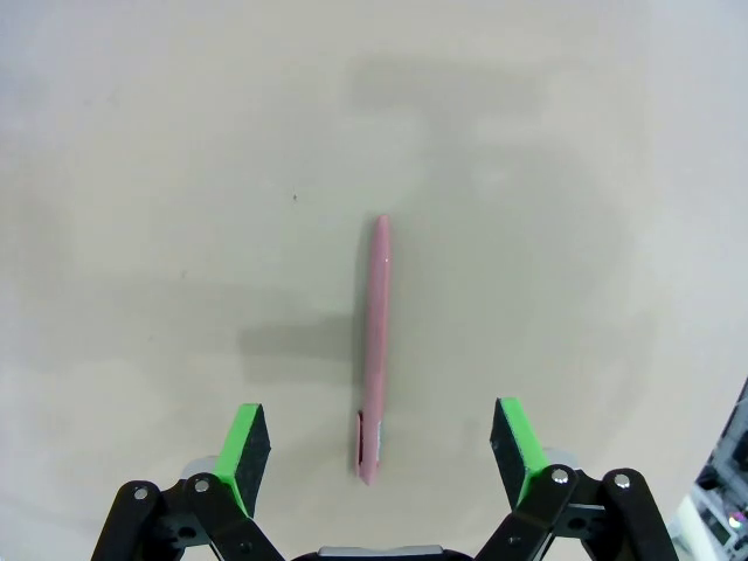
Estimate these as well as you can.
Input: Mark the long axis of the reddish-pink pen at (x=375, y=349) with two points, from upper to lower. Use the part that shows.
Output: (x=382, y=215) and (x=367, y=483)
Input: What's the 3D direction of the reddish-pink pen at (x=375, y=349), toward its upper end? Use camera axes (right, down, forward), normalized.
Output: [0.05, -0.96, -0.29]
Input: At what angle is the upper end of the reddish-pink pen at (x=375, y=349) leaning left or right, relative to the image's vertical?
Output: right by 3°
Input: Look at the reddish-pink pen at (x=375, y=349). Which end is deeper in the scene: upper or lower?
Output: lower
